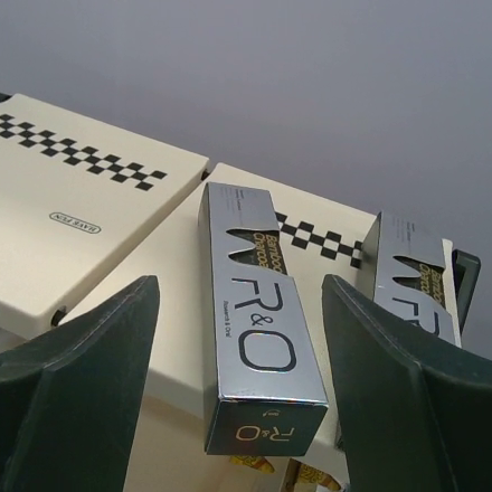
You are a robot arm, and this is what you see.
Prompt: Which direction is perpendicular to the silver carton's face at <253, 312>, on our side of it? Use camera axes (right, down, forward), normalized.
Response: x=0.20, y=-0.80, z=-0.56

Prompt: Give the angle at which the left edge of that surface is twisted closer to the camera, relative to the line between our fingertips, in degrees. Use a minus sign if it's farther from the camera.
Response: 12

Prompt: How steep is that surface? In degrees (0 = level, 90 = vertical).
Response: 2°

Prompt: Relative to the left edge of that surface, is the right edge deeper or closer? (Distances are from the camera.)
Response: deeper

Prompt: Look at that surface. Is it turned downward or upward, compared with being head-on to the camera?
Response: up

